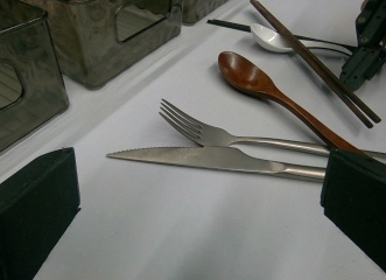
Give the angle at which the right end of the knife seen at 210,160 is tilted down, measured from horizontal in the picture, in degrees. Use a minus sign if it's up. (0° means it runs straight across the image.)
6

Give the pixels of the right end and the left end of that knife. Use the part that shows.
324,172 and 108,149

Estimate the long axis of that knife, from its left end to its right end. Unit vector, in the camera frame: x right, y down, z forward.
(0.99, 0.10, 0.02)

